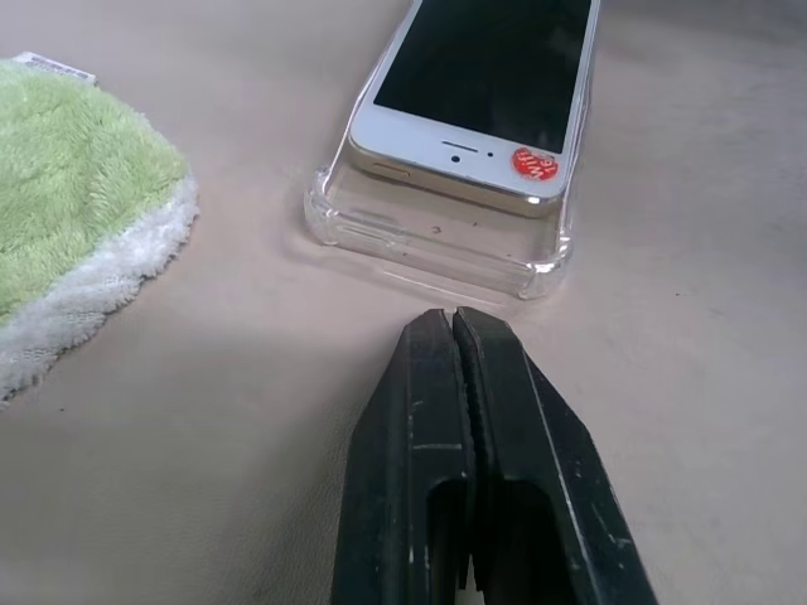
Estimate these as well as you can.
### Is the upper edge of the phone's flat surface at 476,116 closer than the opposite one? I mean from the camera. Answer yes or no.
no

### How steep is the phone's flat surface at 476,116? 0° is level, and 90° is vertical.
4 degrees

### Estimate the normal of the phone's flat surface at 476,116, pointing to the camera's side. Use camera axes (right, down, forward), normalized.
x=0.07, y=-0.48, z=-0.87

